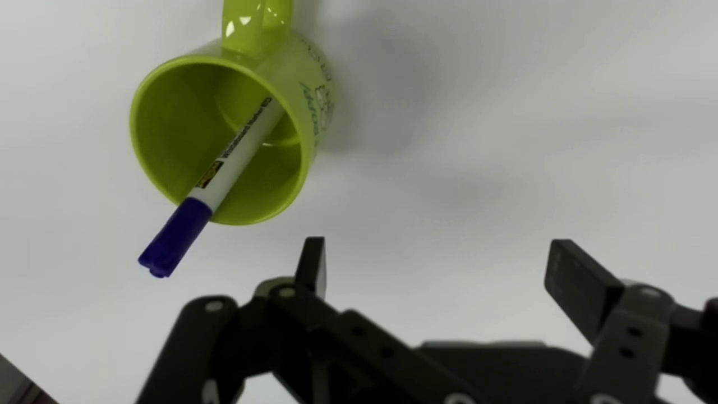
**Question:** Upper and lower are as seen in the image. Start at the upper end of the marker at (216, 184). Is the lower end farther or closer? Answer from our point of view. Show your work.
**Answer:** Ends: lower (150, 273); upper (277, 101)
Axis, upper to lower (right, down, forward): (-0.32, 0.74, -0.59)
Result: closer

